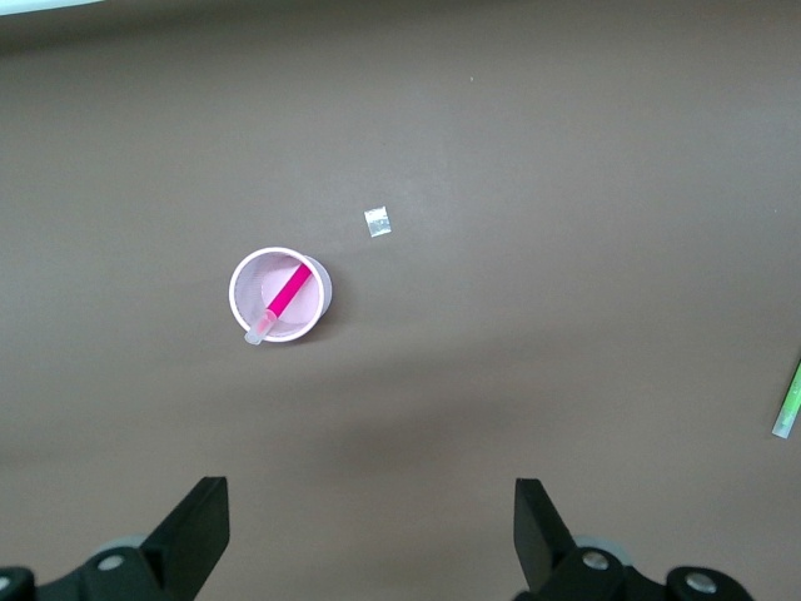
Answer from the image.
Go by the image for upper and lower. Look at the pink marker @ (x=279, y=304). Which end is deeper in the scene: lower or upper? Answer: upper
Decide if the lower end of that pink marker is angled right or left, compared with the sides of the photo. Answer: left
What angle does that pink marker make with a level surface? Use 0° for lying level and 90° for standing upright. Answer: 50°
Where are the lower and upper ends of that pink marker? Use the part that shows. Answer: (x=250, y=343) and (x=307, y=266)
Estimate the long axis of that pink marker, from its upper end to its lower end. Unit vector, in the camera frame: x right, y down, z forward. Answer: [-0.29, 0.63, -0.72]
